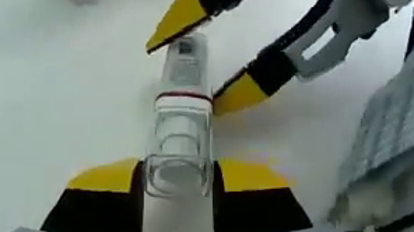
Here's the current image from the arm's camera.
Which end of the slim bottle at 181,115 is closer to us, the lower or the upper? The lower end
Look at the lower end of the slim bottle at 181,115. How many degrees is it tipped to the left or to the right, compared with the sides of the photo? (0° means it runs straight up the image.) To the left by 3 deg
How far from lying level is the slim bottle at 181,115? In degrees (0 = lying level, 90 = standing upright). 14 deg
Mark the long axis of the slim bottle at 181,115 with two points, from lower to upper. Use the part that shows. 177,198 and 185,32
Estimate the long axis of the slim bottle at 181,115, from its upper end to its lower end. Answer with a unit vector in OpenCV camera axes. (0.04, 0.66, -0.75)
